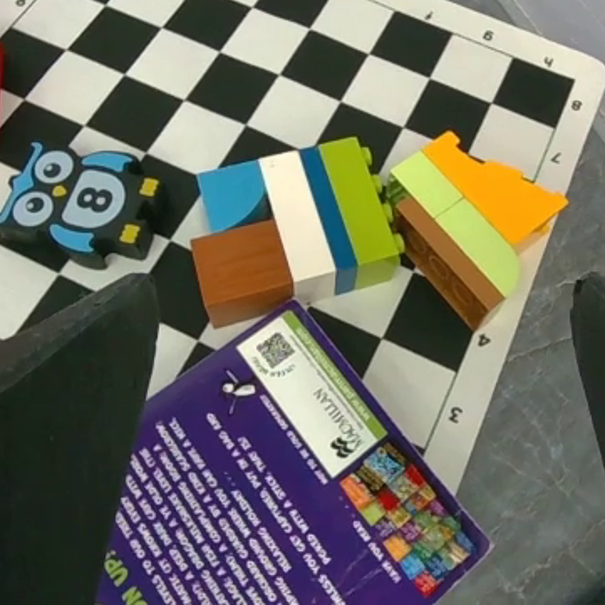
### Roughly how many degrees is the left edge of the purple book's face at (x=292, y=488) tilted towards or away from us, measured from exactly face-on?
away from us by 3°

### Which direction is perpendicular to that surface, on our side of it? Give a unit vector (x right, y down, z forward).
x=-0.03, y=-0.36, z=-0.93

